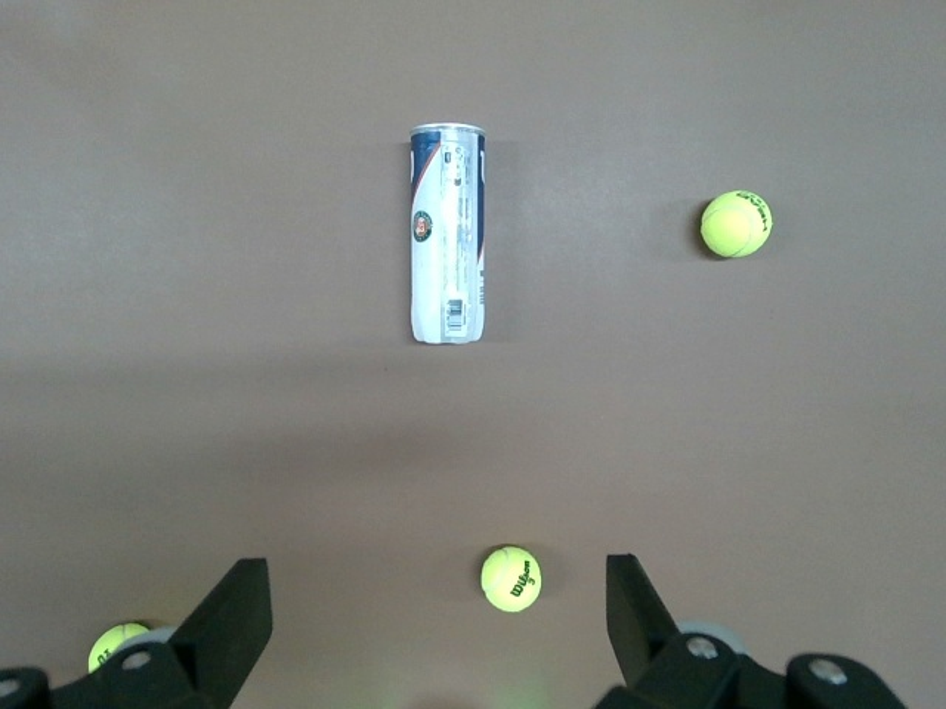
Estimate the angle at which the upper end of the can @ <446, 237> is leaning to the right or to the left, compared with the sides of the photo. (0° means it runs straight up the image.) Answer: Right by 1 degree
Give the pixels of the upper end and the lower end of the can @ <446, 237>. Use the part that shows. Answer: <448, 123> and <444, 343>
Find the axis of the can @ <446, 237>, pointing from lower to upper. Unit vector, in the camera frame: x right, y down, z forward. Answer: x=0.03, y=-0.99, z=-0.15
